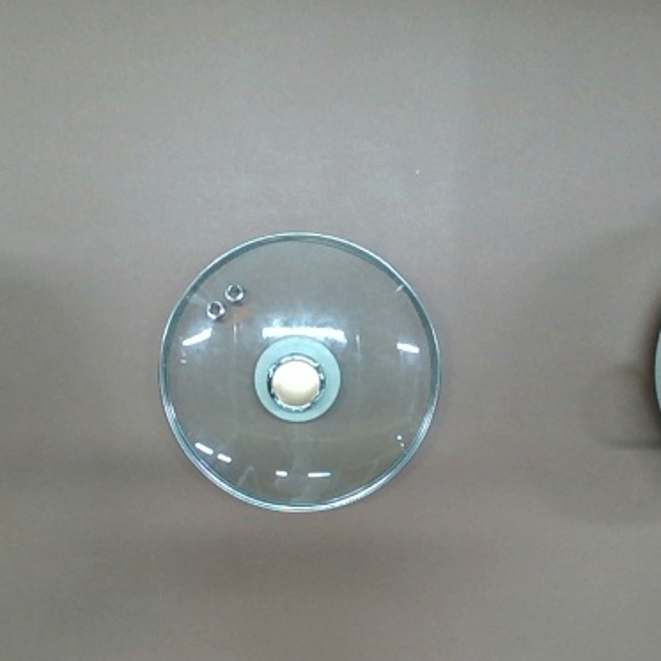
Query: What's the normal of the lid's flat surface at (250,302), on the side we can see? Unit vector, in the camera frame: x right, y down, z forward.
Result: [0.03, 0.03, -1.00]
